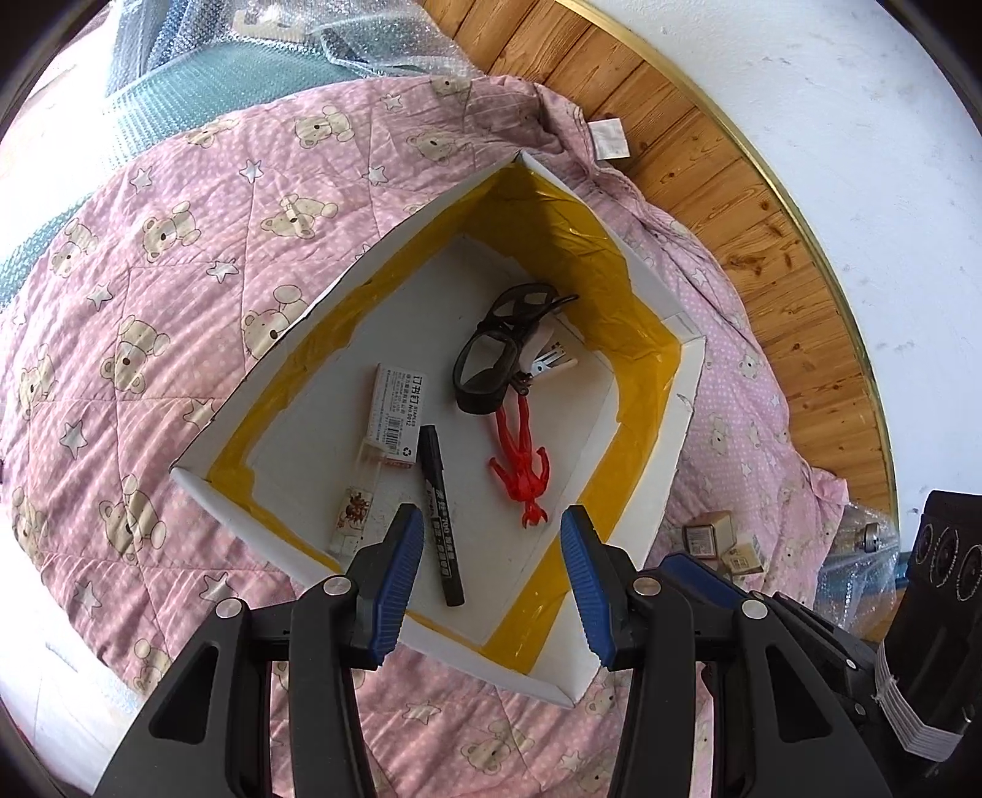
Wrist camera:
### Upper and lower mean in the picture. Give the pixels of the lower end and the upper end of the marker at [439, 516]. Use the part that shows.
[456, 606] and [425, 425]

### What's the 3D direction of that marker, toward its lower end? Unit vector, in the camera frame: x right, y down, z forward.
x=0.17, y=0.96, z=-0.21

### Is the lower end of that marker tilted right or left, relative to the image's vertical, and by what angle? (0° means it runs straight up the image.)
10 degrees right

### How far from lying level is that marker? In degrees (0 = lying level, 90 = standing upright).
1 degree

